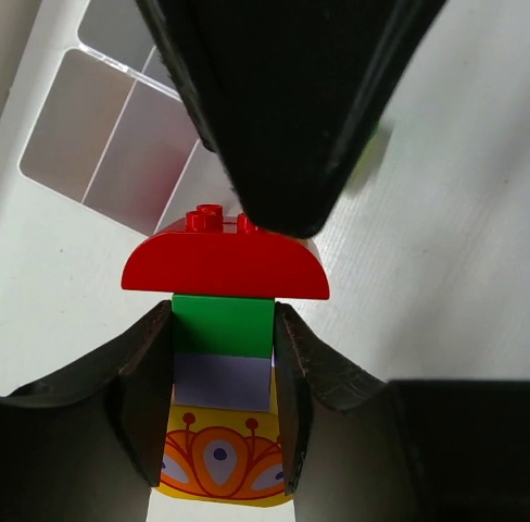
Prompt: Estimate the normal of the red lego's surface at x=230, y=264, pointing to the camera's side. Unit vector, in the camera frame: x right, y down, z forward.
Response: (-0.05, 0.22, -0.97)

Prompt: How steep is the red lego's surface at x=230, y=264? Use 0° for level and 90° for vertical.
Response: 25 deg

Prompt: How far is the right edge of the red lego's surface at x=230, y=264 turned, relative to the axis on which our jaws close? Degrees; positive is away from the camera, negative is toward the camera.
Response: -5

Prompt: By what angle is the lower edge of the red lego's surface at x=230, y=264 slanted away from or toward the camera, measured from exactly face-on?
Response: 14 deg away

